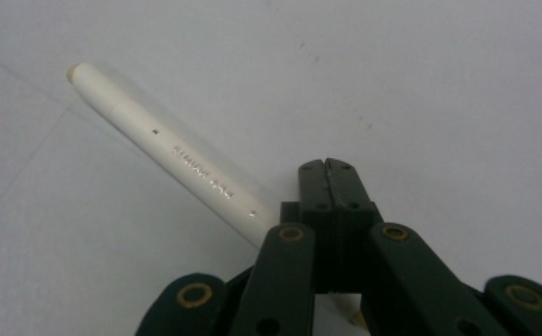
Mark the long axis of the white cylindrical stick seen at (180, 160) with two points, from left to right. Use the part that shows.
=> (69, 68) and (270, 234)
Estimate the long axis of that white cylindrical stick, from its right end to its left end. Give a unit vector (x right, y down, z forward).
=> [-0.77, -0.60, 0.23]
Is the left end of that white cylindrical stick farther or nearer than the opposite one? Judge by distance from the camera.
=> Farther
